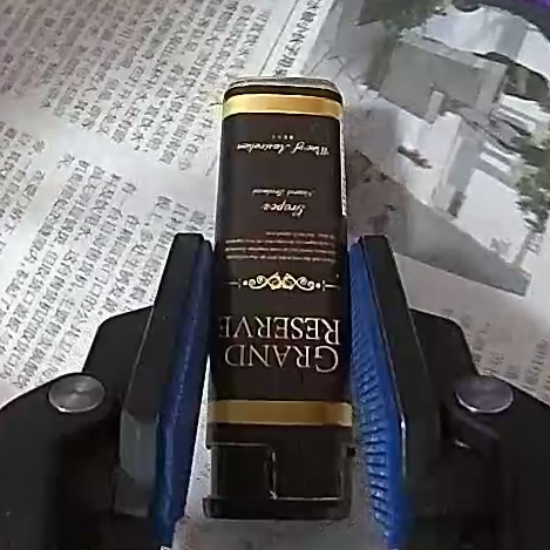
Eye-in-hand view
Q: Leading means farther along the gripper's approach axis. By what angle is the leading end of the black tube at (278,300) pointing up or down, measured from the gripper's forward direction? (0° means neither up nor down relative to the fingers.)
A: up by 46 degrees
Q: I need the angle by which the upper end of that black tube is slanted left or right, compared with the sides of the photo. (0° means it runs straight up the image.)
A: left by 1 degree
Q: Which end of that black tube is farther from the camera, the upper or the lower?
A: the upper end
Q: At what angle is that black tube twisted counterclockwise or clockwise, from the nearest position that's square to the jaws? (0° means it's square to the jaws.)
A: counterclockwise by 1 degree
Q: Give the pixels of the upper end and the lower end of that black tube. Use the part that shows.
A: (275,79) and (281,520)
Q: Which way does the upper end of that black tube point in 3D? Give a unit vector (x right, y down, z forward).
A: x=-0.01, y=-0.97, z=0.23
